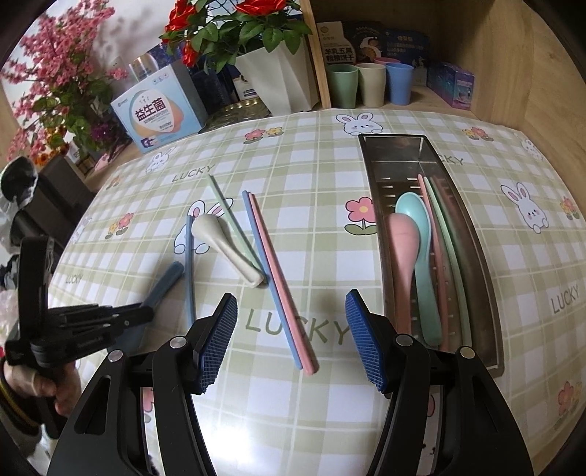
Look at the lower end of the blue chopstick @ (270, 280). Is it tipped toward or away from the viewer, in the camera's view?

Toward the viewer.

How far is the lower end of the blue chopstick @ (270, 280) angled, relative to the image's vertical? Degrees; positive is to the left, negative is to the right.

-18

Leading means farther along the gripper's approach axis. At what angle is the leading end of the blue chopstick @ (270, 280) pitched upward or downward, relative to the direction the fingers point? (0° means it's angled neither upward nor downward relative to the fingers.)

Upward by 37°.

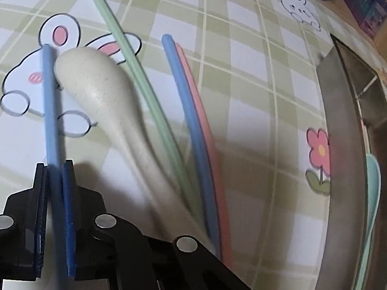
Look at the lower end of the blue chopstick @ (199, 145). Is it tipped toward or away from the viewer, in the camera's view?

Toward the viewer.

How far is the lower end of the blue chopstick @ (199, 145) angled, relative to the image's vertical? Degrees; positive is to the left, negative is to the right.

-13

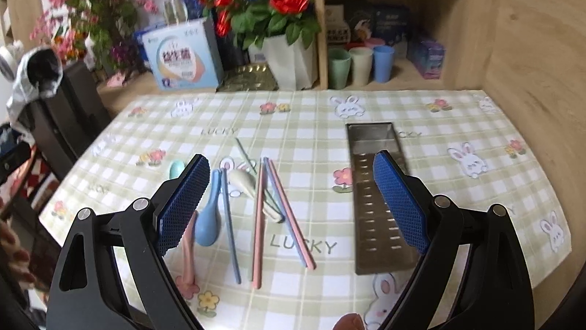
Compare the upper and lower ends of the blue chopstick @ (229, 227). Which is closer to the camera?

The lower end.

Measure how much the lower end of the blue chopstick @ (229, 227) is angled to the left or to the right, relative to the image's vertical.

To the right by 8°.

